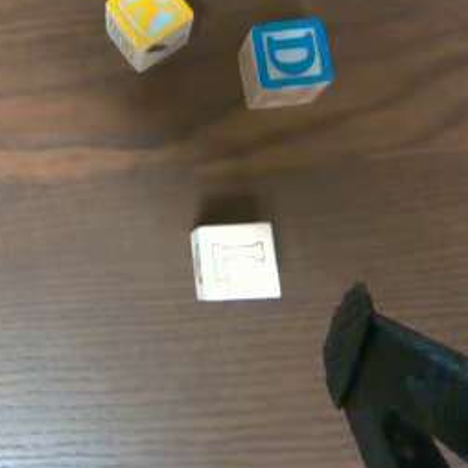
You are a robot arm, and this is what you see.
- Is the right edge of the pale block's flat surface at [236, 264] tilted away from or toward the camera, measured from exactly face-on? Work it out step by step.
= Normal (right, down, forward): (0.17, -0.10, -0.98)
Result: away from the camera
